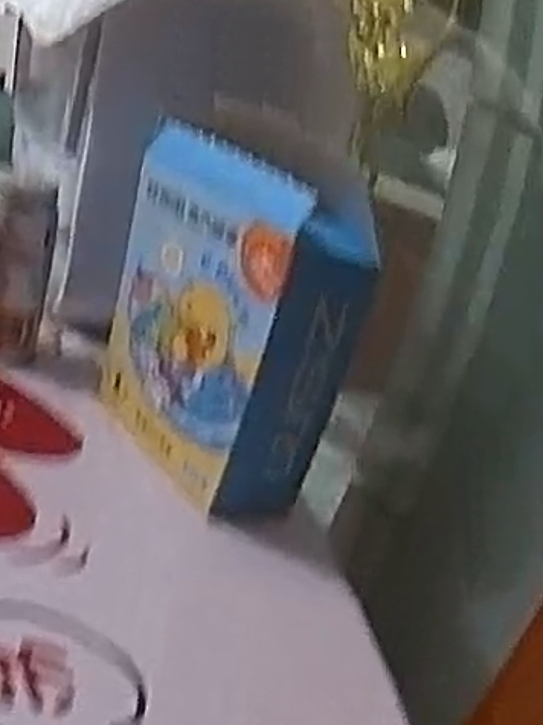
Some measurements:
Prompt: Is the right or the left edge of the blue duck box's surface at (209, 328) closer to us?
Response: right

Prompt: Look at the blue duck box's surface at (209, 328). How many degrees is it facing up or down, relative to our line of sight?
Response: up by 2 degrees

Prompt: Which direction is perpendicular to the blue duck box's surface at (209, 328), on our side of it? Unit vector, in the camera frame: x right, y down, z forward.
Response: [-0.71, -0.02, -0.71]

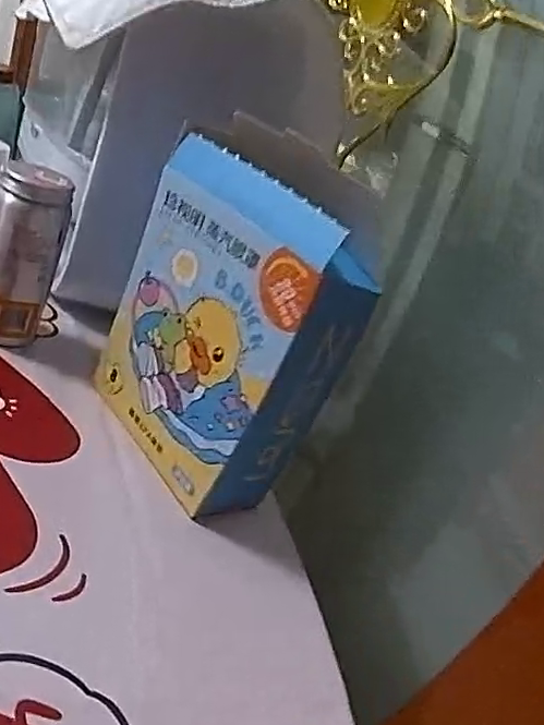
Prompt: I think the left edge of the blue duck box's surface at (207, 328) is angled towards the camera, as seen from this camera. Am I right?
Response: no

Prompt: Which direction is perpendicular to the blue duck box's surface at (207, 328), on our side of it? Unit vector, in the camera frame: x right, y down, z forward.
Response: [-0.58, 0.01, -0.81]

